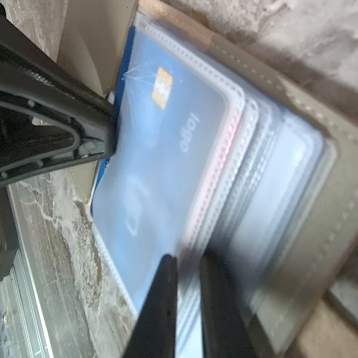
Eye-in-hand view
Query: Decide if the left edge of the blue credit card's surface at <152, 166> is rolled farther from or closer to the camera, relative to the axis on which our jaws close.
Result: farther
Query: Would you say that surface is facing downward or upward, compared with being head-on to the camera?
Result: down
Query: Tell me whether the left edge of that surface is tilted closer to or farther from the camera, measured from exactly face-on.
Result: farther
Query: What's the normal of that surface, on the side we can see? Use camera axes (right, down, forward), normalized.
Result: (-0.74, 0.19, -0.64)
